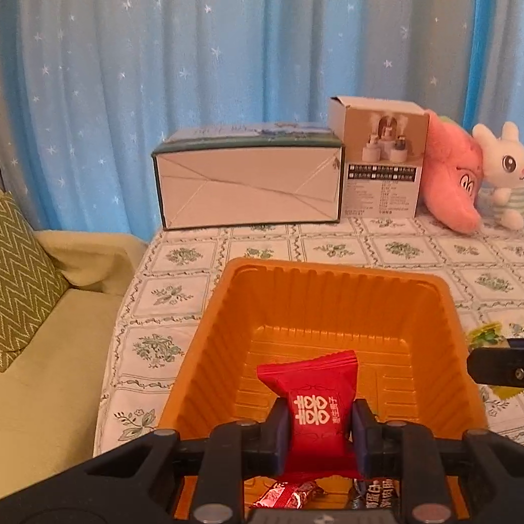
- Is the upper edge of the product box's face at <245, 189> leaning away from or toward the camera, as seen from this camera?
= Toward
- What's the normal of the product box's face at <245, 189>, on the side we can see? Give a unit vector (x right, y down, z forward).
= [0.02, 0.47, -0.88]
